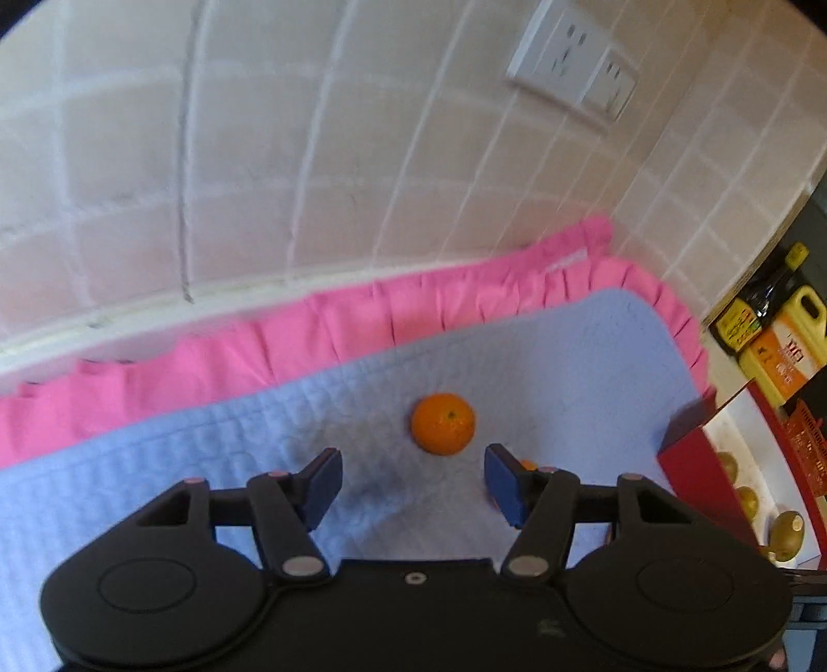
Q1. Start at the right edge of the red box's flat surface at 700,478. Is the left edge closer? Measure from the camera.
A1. no

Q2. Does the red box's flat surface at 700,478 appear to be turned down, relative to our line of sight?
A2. yes

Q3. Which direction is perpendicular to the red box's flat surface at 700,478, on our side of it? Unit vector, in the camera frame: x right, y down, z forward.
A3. [-0.90, 0.13, -0.43]

